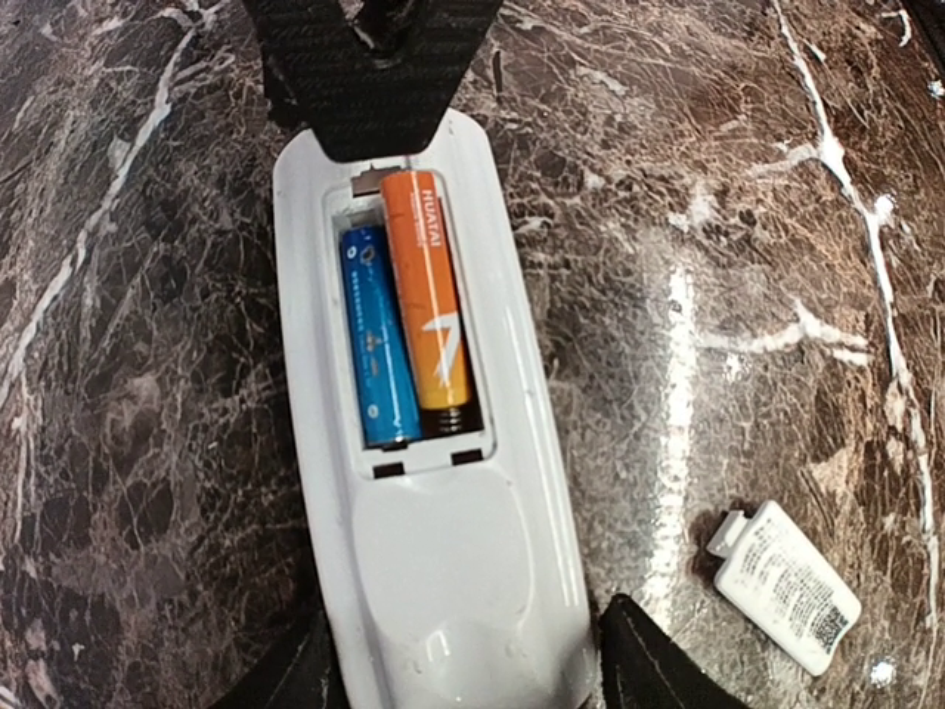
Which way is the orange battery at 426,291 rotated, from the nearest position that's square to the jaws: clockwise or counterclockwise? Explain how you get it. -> Ends: upper 409,170; lower 445,411
Axis, lower to upper (right, down, forward): x=-0.15, y=-0.99, z=-0.01
Fingers: x=-0.02, y=-0.40, z=0.92
Result: Counterclockwise
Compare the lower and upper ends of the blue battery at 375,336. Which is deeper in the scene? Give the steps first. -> Ends: lower 394,446; upper 358,225
Axis, upper to lower (right, down, forward): x=0.19, y=0.96, z=-0.18
Result: Upper
